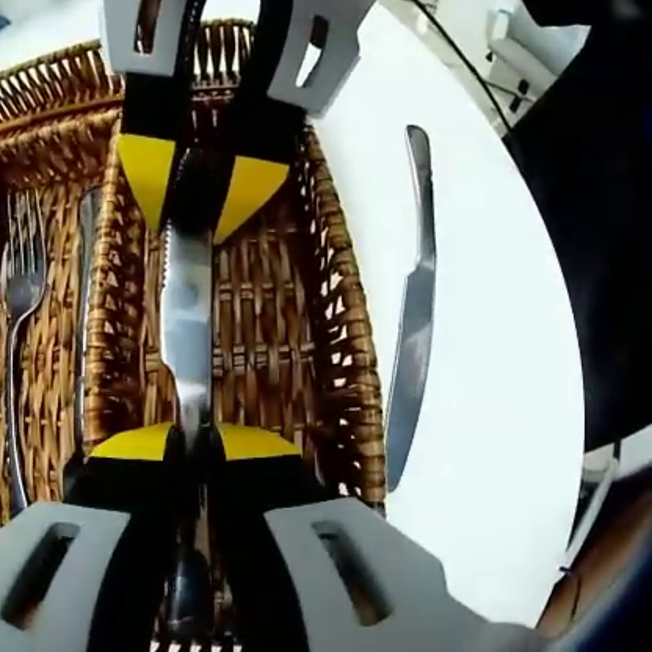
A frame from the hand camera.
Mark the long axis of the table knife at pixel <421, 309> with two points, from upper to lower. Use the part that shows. <417, 125> and <378, 487>
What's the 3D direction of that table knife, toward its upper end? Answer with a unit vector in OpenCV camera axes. [0.23, -0.92, 0.31]
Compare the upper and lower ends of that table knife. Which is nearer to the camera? The lower end.
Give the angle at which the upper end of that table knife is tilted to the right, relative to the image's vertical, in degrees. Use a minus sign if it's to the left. 6
